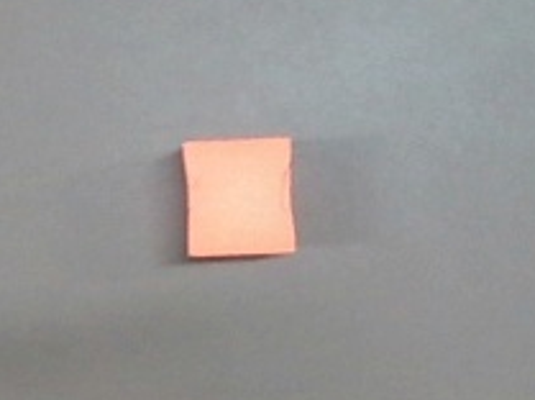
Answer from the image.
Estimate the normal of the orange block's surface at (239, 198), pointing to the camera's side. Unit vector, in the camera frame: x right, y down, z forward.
[0.04, 0.01, -1.00]
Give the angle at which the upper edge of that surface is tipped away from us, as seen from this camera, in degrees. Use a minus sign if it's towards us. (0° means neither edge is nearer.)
-1
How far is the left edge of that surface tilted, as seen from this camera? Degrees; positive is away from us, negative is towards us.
-1
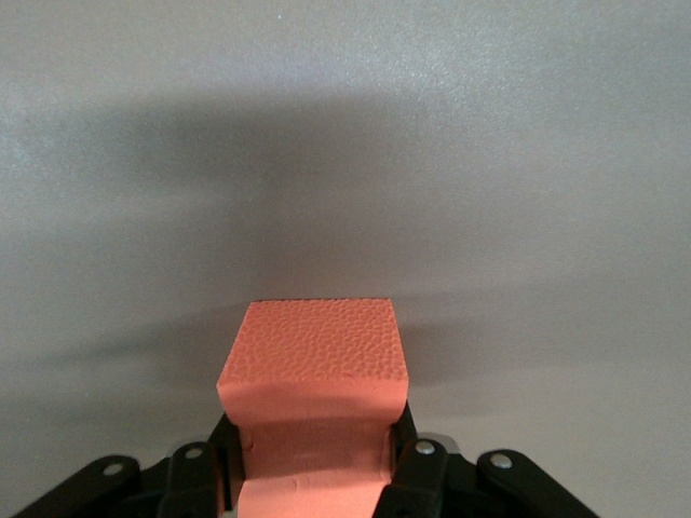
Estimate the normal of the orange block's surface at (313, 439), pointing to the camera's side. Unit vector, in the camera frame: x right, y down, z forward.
[0.03, 0.35, -0.94]
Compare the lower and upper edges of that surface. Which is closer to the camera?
upper
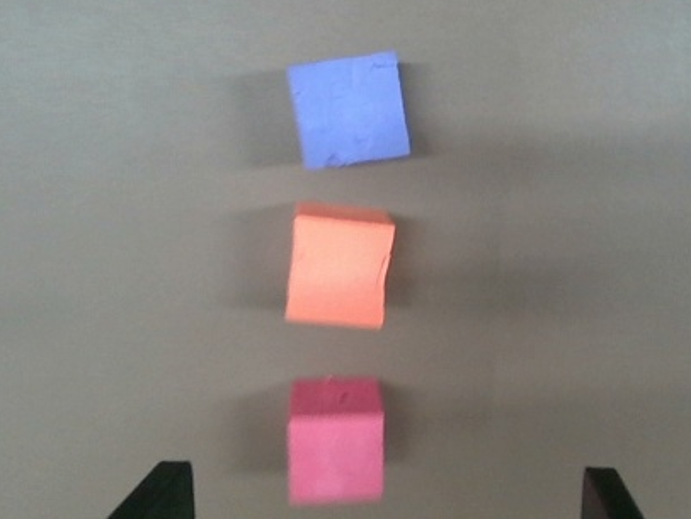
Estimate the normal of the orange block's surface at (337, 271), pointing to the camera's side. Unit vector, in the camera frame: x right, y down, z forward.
[0.00, 0.23, -0.97]
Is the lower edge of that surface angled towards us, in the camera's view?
no
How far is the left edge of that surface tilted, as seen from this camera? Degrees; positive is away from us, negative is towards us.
0
